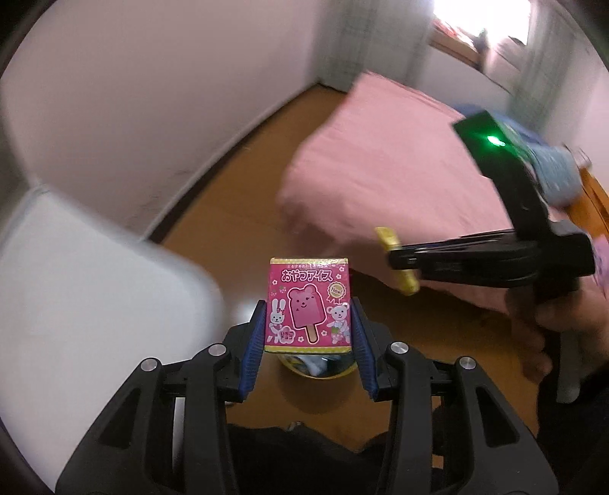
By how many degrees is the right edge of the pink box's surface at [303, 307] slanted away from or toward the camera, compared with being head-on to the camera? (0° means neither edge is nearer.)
4° toward
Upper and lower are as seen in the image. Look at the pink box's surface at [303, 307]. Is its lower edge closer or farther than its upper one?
closer
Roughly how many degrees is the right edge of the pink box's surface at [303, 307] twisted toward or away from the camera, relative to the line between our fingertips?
4° toward
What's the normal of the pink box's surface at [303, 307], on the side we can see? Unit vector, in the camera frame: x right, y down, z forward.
x=-0.06, y=-0.49, z=-0.87
